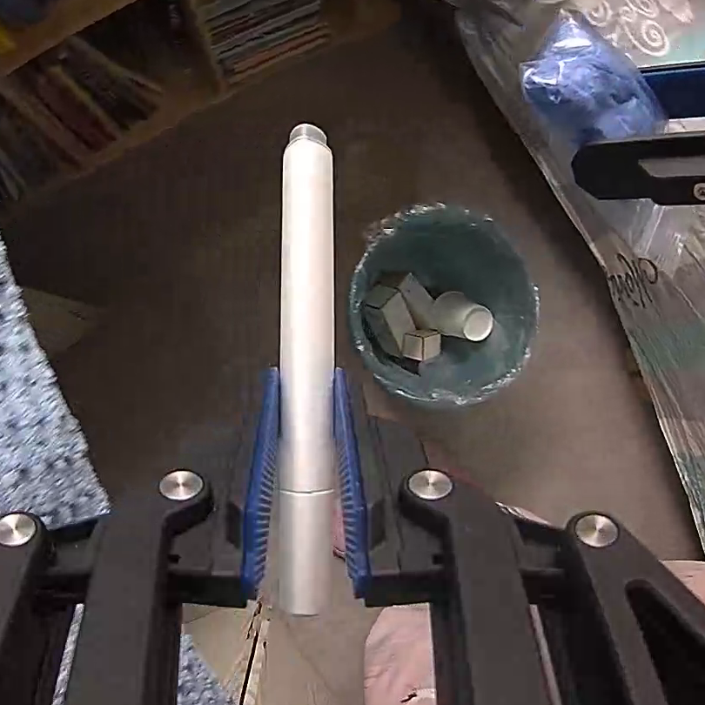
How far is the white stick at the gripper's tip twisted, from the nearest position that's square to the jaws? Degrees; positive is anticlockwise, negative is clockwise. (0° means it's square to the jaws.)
-1
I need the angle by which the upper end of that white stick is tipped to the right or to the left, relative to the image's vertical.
1° to the right
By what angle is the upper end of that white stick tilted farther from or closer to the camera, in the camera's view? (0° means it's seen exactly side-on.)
7° farther from the camera
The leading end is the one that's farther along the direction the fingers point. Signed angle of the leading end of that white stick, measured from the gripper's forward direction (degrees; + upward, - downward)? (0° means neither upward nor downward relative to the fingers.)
57
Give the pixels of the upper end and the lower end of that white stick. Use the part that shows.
(312, 124) and (301, 614)
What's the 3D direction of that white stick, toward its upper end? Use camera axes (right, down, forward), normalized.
x=0.00, y=-0.99, z=0.13
